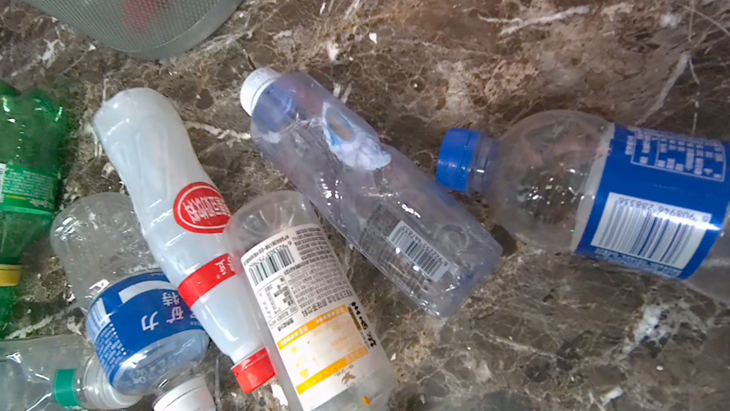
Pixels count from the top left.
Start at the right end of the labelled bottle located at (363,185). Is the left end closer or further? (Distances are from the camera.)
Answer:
further
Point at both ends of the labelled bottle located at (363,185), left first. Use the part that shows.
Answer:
(248,75) and (474,293)
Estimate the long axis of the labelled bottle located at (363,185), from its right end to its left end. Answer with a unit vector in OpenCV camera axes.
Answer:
x=-0.68, y=-0.62, z=0.39
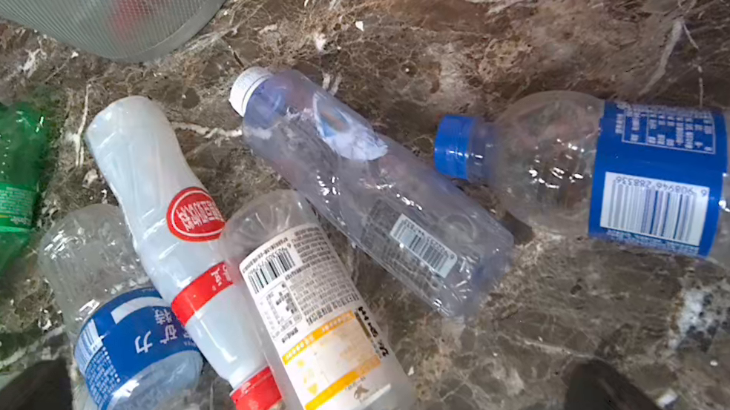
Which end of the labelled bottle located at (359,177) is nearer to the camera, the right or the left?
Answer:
right
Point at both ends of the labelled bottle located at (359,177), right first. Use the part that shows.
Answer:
(494,287) and (236,78)
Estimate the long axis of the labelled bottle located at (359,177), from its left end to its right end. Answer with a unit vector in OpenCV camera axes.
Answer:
x=0.73, y=0.56, z=-0.39
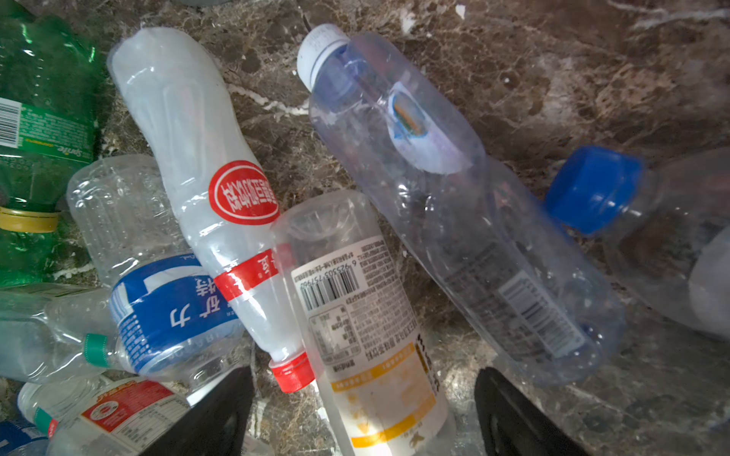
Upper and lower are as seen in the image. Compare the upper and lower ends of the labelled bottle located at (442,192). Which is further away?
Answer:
upper
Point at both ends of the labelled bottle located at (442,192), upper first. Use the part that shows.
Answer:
(309,32) and (591,373)
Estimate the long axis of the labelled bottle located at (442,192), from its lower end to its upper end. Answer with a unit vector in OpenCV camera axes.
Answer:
x=-0.59, y=-0.77, z=0.24
